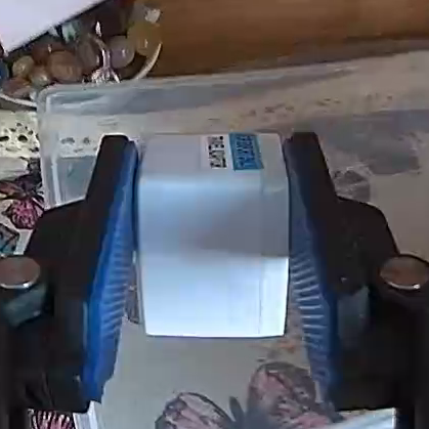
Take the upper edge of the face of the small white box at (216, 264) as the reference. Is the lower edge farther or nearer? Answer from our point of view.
Farther
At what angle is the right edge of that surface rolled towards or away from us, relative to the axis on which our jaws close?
Away from us by 4°
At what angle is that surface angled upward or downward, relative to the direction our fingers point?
0°
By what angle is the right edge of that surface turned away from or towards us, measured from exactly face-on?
Away from us by 7°
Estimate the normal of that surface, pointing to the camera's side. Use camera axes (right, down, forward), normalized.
[0.09, 0.58, -0.81]
